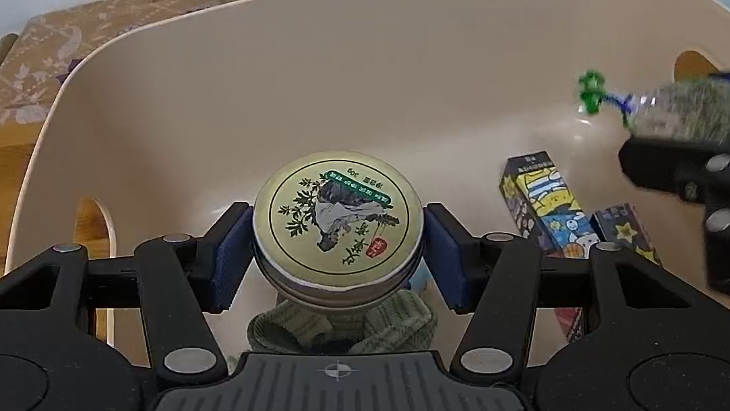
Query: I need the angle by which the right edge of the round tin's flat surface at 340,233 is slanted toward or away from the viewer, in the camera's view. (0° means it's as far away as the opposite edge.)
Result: 3° away
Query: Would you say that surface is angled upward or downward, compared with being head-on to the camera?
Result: up
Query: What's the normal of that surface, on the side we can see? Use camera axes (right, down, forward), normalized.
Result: [0.09, -0.41, -0.91]
